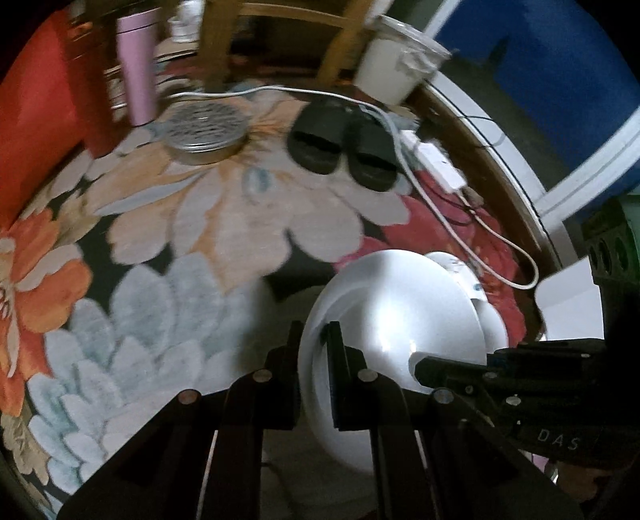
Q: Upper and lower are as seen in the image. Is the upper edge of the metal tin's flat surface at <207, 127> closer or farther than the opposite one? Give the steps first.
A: Normal (right, down, forward): x=0.32, y=-0.42, z=-0.85
Result: farther
